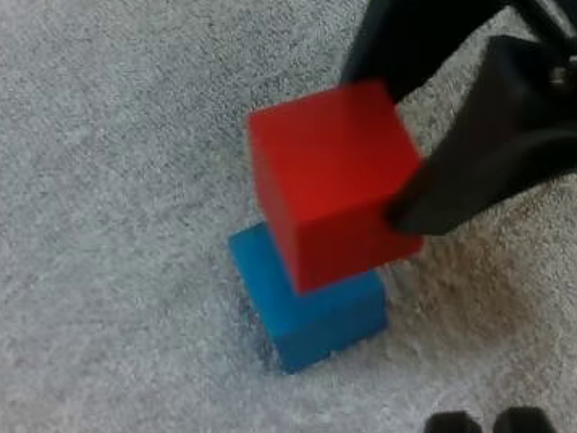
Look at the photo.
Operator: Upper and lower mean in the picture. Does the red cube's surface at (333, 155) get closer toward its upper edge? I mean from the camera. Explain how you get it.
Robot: Normal (right, down, forward): (-0.03, -0.47, -0.88)
Result: nope
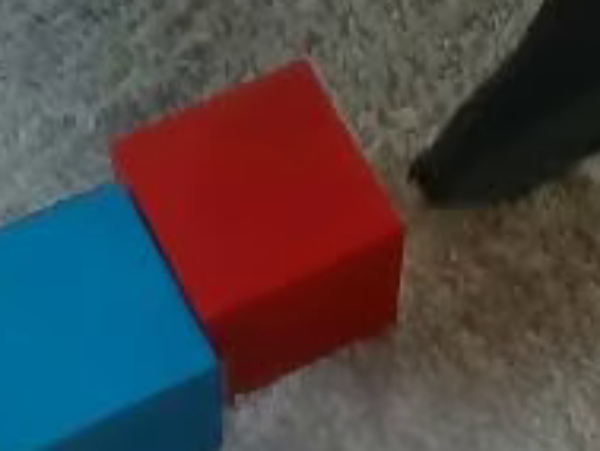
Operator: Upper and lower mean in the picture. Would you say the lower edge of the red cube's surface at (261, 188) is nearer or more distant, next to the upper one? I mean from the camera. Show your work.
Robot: Normal (right, down, forward): (-0.01, -0.45, -0.89)
Result: nearer
